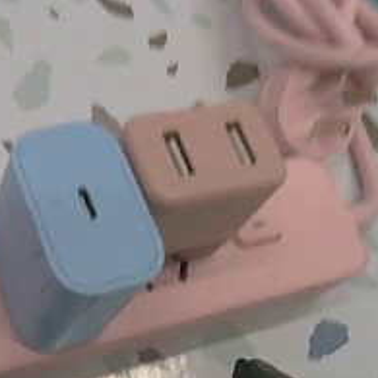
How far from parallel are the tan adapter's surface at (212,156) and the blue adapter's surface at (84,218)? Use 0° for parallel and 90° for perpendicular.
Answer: 1 degree.
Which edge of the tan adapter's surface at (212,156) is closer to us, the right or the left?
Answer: Left.
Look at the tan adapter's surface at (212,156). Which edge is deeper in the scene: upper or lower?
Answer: Upper.
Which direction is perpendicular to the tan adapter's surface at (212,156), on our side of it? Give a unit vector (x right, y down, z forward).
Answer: x=0.38, y=-0.46, z=-0.80
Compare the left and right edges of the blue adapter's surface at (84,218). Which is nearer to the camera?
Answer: Left.
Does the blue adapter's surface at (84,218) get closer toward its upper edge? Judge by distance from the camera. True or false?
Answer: False.
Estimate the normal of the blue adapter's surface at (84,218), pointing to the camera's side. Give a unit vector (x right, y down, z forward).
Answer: x=0.37, y=-0.46, z=-0.81
